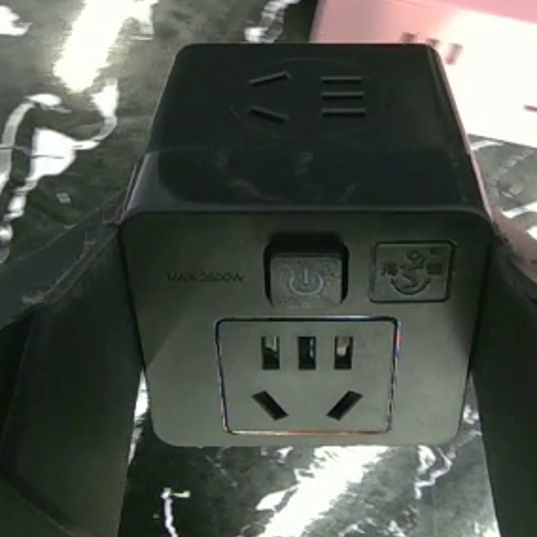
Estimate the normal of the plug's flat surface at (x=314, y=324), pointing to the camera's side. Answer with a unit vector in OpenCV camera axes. [-0.07, 0.62, -0.78]
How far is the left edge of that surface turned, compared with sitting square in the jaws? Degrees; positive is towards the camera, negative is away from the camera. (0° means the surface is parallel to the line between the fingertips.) -1
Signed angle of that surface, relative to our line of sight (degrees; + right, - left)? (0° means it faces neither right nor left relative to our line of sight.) -2
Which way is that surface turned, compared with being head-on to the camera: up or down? down
